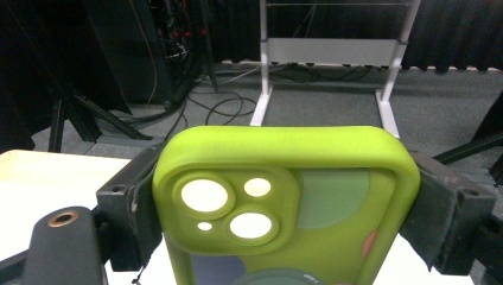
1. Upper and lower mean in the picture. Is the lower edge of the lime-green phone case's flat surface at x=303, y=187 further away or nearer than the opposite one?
further away
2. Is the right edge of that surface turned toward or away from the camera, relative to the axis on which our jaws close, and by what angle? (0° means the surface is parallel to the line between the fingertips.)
away by 2°
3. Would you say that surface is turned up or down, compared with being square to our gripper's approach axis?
down
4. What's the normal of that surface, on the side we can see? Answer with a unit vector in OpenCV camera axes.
x=0.03, y=0.46, z=-0.89
